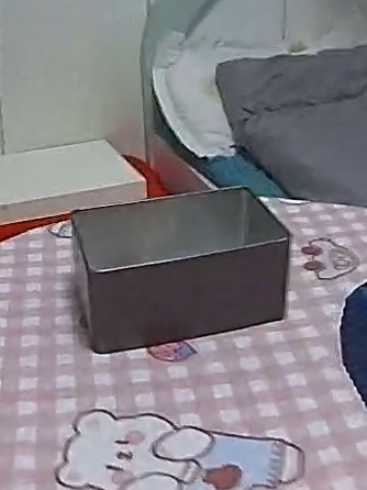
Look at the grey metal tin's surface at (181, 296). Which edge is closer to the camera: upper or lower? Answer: The upper edge
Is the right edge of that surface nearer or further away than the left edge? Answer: Further away
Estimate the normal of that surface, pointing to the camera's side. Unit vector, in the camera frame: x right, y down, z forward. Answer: x=0.26, y=0.44, z=-0.86
